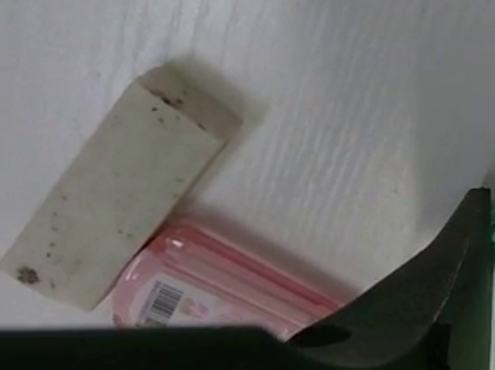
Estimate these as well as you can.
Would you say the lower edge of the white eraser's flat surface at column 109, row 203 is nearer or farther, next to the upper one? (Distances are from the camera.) farther
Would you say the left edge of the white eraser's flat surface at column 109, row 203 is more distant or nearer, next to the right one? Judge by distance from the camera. more distant
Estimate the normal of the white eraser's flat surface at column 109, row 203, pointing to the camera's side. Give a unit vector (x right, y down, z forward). (-0.31, 0.35, -0.88)
